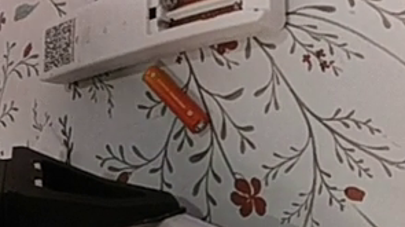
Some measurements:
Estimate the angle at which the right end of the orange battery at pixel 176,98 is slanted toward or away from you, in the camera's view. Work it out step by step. Ends: right 204,127; left 147,69
Axis, left to right (right, down, forward): x=0.61, y=0.61, z=-0.51
Result: toward by 35 degrees
